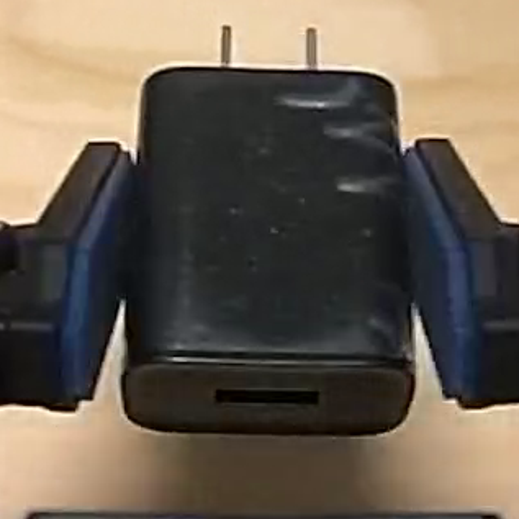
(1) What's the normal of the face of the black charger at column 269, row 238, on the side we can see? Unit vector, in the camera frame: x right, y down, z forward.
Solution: x=0.02, y=-0.54, z=-0.84
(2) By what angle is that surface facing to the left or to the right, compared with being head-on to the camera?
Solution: 2° to the right
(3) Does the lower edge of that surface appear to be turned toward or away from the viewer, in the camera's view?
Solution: toward the viewer
